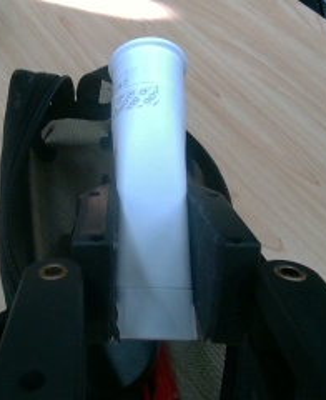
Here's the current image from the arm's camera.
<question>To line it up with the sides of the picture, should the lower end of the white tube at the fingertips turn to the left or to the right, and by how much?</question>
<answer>Turn it 3° to the left</answer>
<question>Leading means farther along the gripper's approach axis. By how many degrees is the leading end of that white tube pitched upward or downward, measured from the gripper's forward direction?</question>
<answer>54° upward</answer>
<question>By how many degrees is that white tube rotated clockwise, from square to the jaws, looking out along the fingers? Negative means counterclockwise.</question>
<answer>-1</answer>
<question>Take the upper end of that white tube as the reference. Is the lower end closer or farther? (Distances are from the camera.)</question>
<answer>Closer</answer>
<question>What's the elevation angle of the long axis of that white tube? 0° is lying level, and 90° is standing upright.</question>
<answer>13°</answer>
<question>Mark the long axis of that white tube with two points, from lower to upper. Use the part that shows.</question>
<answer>(159, 339) and (144, 38)</answer>
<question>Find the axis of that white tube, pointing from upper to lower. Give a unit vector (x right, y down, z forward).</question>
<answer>[0.06, 0.95, -0.31]</answer>
